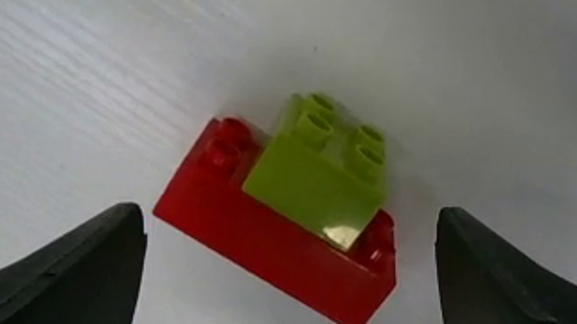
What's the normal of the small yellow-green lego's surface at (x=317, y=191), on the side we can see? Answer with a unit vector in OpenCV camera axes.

(-0.08, 0.30, -0.95)

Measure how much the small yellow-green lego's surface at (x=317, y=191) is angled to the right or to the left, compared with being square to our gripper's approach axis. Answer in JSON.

{"direction": "left", "degrees": 2}

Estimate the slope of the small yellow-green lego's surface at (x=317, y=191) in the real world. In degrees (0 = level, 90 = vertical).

5 deg

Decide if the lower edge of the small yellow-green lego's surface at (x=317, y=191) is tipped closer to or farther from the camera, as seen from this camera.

farther

